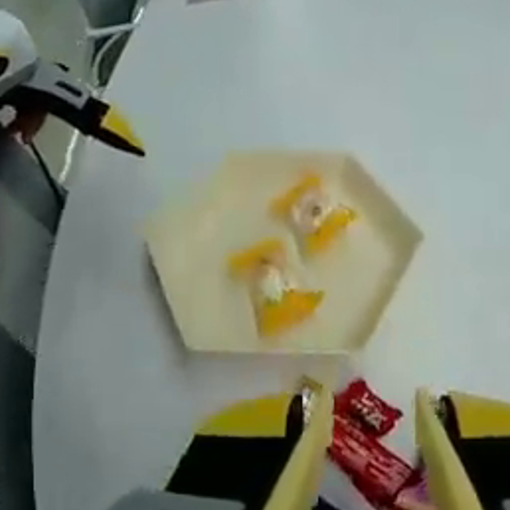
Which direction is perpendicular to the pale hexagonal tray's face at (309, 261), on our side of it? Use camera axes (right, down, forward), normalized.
x=-0.09, y=-0.58, z=-0.81

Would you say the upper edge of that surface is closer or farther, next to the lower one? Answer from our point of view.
farther

